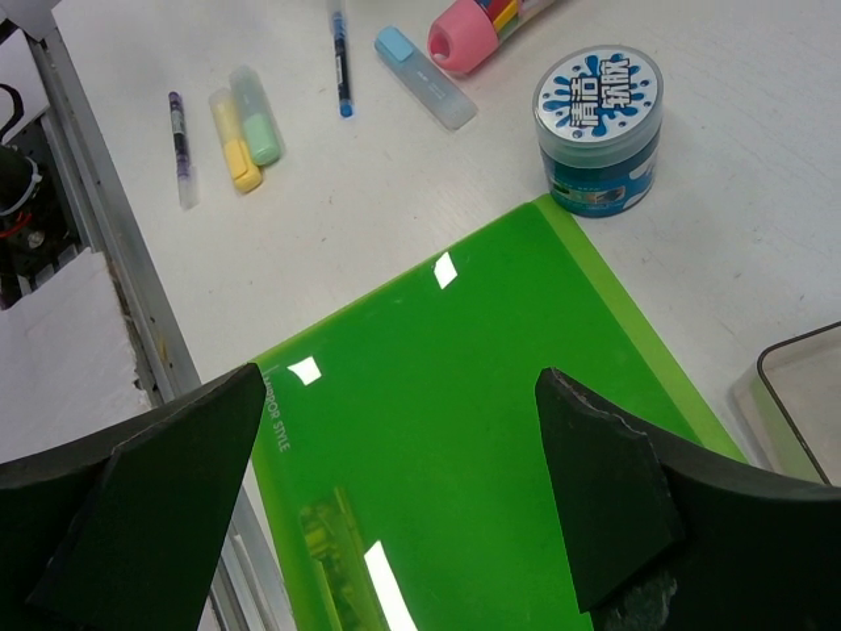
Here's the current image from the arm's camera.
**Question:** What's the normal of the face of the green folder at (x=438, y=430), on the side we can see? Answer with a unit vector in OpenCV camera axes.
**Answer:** x=-0.32, y=-0.35, z=-0.88

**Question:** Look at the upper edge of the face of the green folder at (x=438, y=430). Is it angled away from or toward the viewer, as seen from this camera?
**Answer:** away

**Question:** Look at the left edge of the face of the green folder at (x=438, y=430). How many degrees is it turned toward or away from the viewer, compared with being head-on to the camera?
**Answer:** away by 17°

